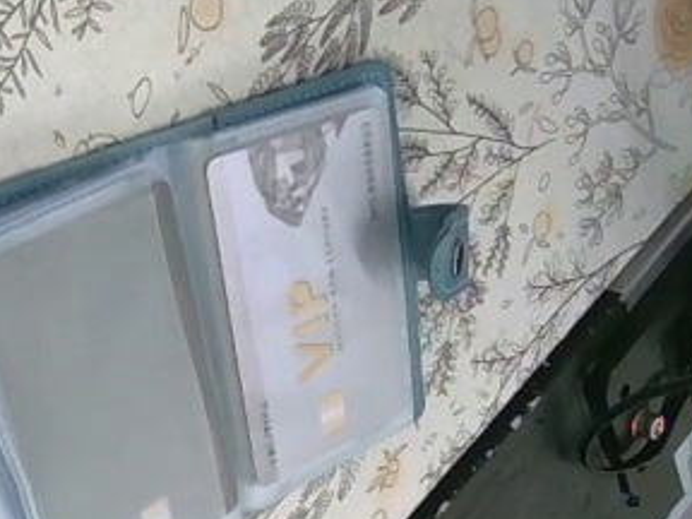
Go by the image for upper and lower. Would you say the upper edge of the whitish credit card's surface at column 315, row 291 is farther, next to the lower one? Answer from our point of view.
no
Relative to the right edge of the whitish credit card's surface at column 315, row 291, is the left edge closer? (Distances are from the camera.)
yes
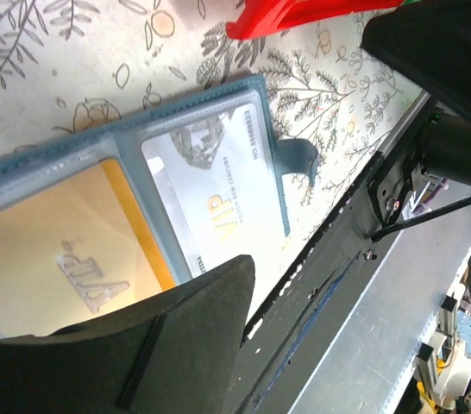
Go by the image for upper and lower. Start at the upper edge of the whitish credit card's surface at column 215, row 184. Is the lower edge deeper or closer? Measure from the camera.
deeper
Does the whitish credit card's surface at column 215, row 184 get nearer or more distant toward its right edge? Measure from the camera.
more distant
